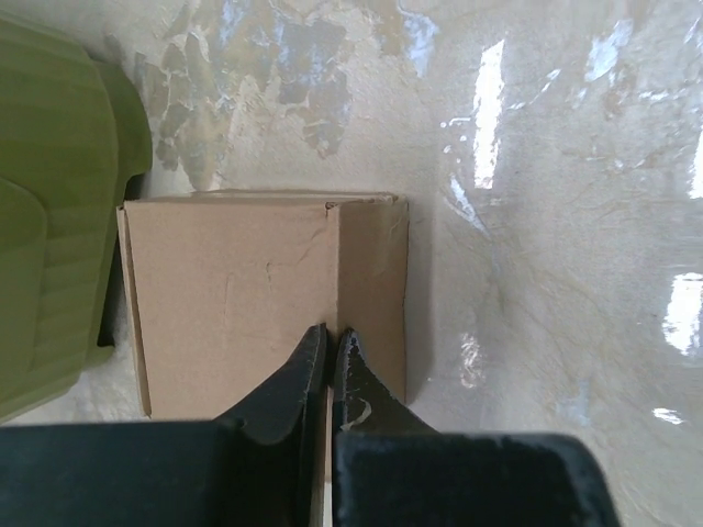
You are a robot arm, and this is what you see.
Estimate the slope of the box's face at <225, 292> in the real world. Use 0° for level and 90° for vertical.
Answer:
1 degree
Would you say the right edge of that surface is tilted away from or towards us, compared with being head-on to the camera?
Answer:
towards us
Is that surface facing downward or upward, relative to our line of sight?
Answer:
downward
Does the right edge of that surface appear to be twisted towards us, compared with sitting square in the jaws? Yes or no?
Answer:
yes
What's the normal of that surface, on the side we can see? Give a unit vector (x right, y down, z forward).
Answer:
[-0.45, 0.19, -0.87]
